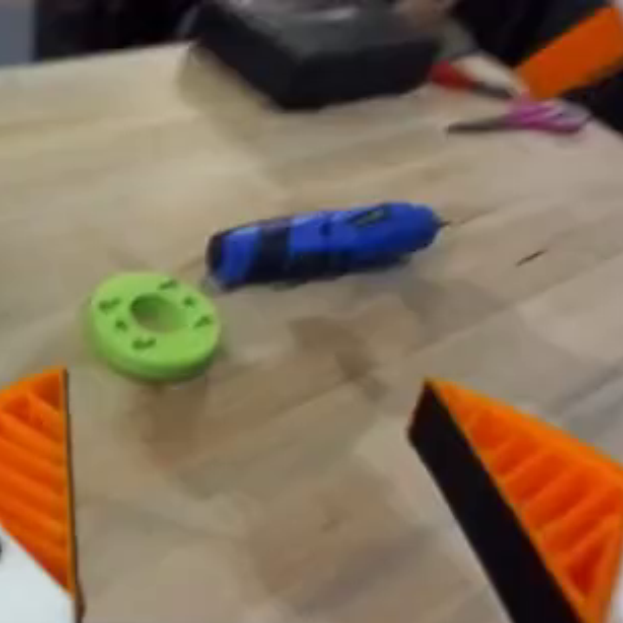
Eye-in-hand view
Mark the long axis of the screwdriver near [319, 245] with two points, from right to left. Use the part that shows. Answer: [443, 224] and [207, 265]
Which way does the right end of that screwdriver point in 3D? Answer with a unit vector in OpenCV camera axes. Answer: (0.79, -0.16, 0.59)
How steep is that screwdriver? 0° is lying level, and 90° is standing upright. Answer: 3 degrees
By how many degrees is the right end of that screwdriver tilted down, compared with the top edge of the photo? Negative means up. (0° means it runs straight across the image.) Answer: -10
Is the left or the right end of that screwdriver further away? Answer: the right end
